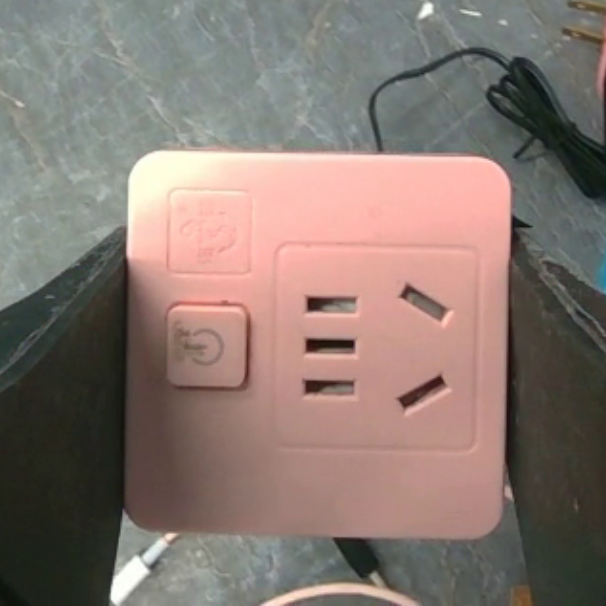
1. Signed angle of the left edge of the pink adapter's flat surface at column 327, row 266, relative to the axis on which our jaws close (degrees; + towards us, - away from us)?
0
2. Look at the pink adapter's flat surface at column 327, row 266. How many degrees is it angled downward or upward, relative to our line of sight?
down by 2 degrees
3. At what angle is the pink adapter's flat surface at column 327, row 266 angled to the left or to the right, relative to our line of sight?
0 degrees
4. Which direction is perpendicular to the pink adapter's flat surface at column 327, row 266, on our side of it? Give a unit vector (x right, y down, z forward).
(-0.04, 0.09, -1.00)
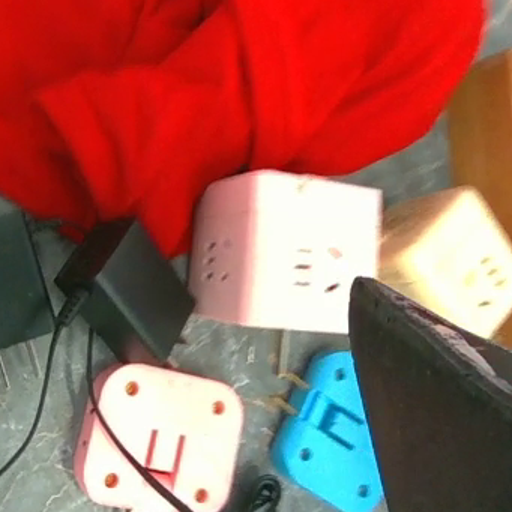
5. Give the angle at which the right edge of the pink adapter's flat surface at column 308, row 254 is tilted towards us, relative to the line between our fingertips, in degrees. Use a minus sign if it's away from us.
-21
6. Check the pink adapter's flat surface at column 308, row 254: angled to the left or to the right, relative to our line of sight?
right
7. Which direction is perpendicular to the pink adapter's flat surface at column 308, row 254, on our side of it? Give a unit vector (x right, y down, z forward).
(0.48, -0.01, -0.88)
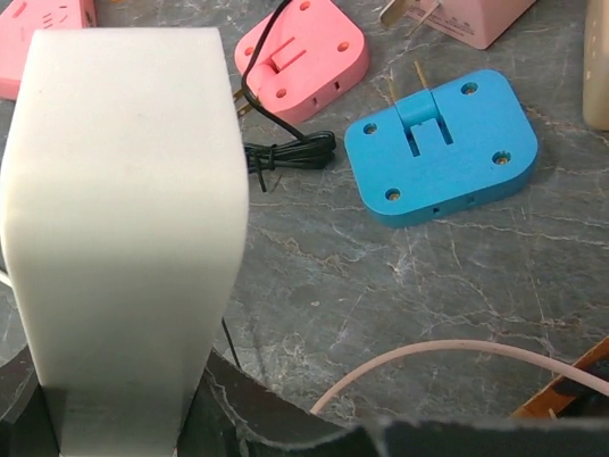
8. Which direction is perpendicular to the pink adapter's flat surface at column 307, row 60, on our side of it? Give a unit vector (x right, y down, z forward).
(-0.30, -0.33, -0.90)
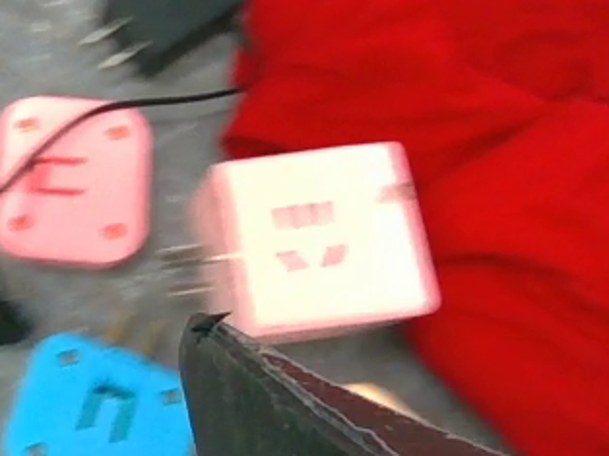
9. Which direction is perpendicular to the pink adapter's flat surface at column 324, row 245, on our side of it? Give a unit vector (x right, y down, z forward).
(0.29, -0.25, -0.92)
